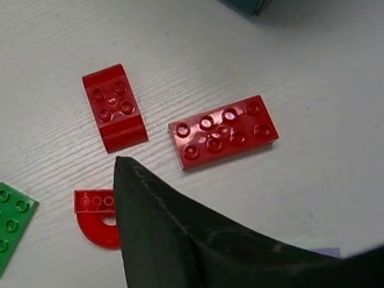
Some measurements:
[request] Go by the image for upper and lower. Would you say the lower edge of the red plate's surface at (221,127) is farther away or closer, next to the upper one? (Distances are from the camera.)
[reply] closer
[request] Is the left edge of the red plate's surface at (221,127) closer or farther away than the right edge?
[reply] closer
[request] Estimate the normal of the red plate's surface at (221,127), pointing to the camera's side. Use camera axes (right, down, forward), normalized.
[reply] (0.09, -0.15, -0.98)
